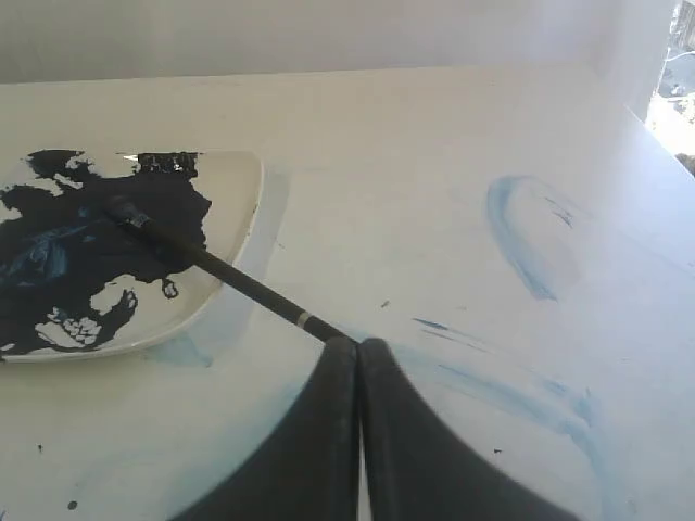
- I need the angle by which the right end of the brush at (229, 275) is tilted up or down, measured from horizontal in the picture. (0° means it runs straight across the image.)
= 30 degrees down
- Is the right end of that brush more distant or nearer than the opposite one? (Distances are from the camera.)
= nearer
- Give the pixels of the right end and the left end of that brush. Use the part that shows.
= (342, 342) and (106, 203)
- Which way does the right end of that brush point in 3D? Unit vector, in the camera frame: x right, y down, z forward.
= (0.79, 0.39, -0.47)
